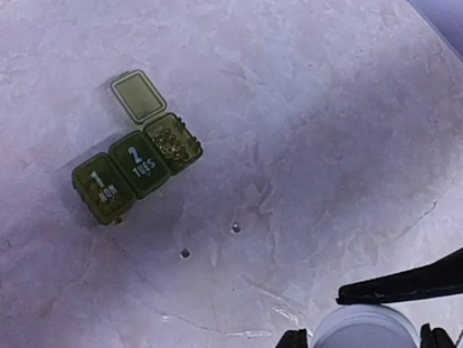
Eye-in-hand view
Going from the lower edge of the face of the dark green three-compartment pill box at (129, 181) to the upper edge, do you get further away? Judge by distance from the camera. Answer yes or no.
yes
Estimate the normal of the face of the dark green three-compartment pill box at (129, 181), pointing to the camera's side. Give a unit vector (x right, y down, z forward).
(0.29, -0.47, -0.84)
